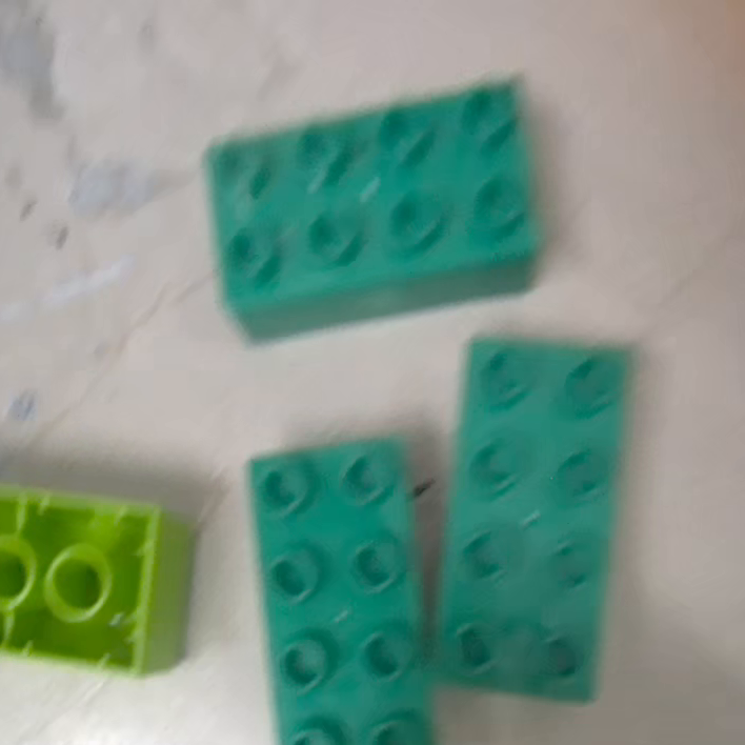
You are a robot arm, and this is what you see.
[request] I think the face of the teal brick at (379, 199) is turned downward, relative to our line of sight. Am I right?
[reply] No
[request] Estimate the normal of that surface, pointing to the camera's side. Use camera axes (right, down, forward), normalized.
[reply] x=-0.10, y=-0.30, z=-0.95
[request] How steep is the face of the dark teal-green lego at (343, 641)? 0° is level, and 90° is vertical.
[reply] 1°
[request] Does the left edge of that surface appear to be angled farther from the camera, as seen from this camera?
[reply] Yes
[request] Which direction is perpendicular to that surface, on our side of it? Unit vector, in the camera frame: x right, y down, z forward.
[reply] x=-0.11, y=-0.32, z=-0.94
